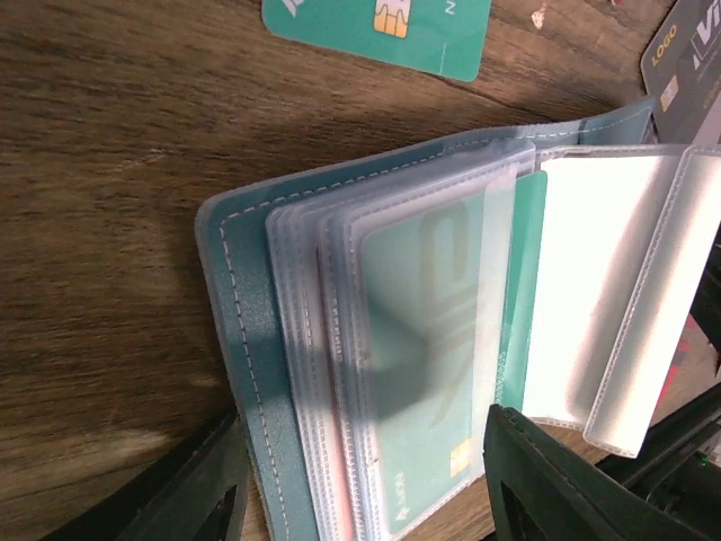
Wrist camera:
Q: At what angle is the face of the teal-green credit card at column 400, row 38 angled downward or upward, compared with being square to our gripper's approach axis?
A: 0°
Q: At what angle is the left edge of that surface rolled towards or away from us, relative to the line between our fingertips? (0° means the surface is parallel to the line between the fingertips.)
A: Towards by 36°
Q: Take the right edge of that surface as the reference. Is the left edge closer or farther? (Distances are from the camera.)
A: Closer
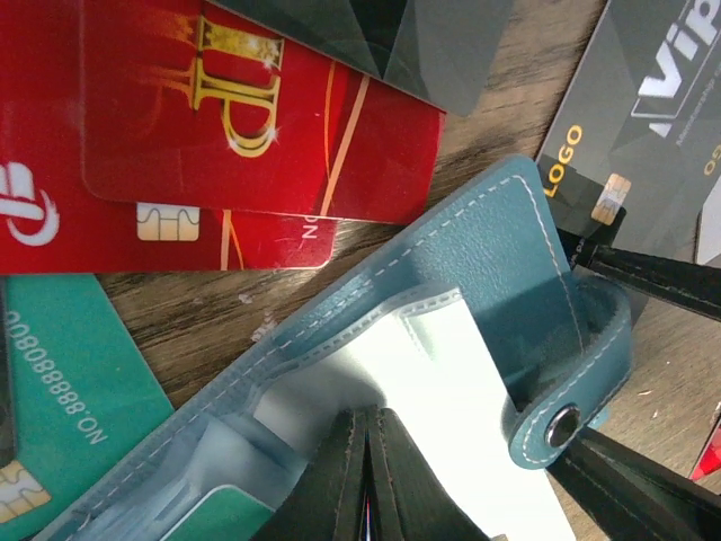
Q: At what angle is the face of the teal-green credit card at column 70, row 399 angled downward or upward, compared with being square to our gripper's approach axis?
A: Down by 1°
